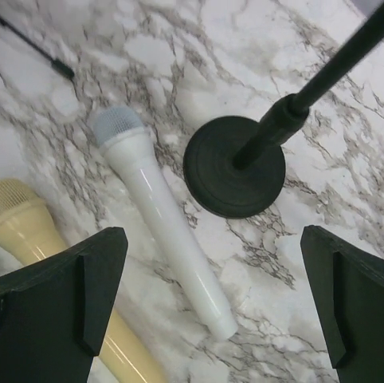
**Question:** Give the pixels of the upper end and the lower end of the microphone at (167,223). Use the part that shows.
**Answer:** (108,108) and (227,338)

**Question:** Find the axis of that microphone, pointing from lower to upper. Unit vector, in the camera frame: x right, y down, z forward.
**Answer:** (-0.46, -0.89, 0.00)

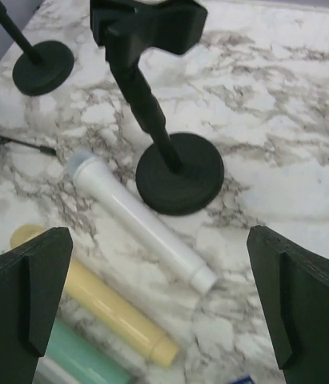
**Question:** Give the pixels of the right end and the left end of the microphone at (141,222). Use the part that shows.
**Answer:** (211,287) and (70,156)

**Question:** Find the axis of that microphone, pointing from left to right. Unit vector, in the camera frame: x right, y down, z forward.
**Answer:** (0.71, 0.59, -0.38)

